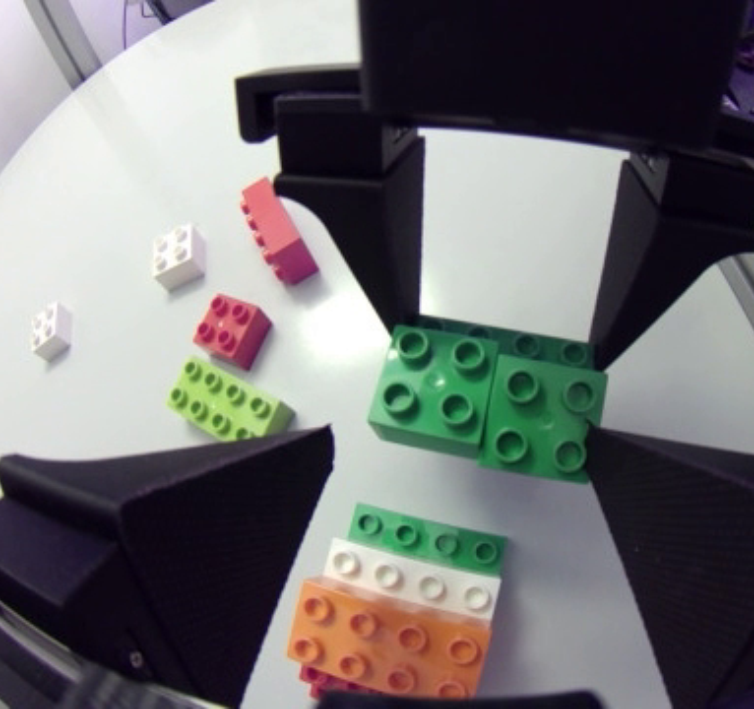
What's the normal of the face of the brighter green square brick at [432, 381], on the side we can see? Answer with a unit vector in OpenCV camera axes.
(-0.19, -0.41, -0.89)
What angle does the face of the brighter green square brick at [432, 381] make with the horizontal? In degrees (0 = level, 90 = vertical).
2°
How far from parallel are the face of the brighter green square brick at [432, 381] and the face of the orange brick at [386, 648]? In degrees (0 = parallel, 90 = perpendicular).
1°
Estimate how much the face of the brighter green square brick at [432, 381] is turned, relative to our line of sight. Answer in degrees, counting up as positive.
21
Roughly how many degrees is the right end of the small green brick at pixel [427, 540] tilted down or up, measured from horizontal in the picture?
Down by 14°
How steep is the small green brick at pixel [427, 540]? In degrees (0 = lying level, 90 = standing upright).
0°
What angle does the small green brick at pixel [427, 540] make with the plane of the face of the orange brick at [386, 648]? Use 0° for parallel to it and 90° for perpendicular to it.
0°
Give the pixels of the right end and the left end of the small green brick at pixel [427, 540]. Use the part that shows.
[503, 557] and [352, 520]
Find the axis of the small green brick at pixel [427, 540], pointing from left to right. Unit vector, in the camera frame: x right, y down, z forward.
(0.93, 0.20, -0.31)
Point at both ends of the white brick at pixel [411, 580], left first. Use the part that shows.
[327, 556] and [496, 598]
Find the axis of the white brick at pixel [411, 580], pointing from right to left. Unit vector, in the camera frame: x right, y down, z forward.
(-0.94, -0.18, 0.30)
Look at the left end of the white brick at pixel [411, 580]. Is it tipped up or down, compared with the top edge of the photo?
Up
